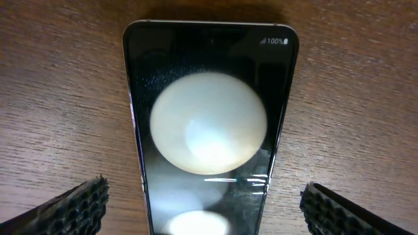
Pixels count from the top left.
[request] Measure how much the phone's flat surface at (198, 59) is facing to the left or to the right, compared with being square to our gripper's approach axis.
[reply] right by 1°
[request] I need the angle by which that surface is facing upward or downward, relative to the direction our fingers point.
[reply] 0°
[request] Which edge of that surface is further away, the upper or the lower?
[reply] lower
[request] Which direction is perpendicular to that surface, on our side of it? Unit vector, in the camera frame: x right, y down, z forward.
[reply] [0.01, 0.44, -0.90]
